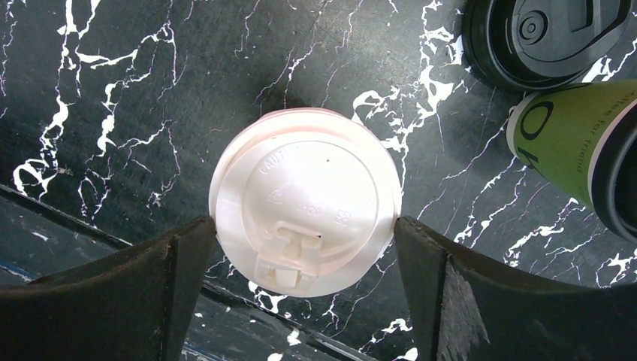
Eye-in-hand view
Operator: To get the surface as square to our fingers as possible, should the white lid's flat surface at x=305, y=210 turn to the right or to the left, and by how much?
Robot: Turn it left by 1°.
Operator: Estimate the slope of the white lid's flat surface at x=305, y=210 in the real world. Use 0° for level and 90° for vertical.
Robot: 1°.
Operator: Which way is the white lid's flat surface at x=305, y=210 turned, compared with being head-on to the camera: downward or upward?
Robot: Down.
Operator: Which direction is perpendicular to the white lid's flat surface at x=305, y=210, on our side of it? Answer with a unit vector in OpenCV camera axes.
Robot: [0.03, 0.33, -0.94]
